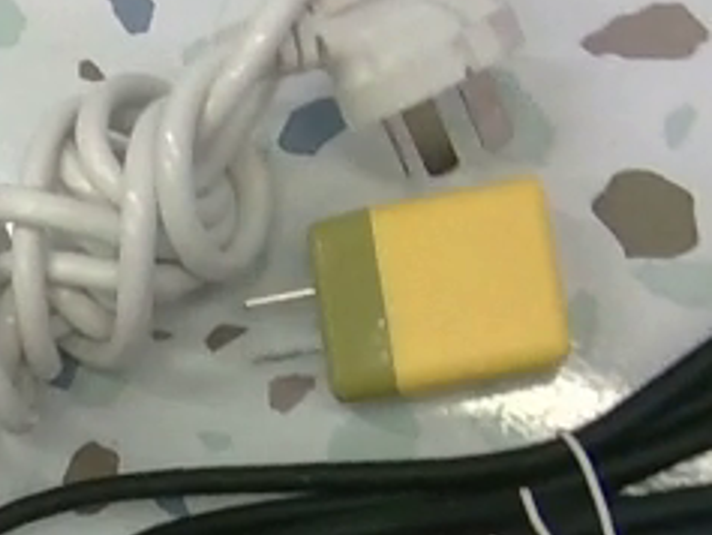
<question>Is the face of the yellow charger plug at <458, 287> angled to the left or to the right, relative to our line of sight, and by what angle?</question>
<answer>0°.</answer>
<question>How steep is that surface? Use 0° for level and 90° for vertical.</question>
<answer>1°.</answer>
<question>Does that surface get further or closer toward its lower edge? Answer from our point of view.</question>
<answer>Closer.</answer>
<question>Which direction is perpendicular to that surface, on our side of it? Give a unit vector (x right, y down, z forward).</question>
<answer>(-0.06, -0.18, -0.98)</answer>
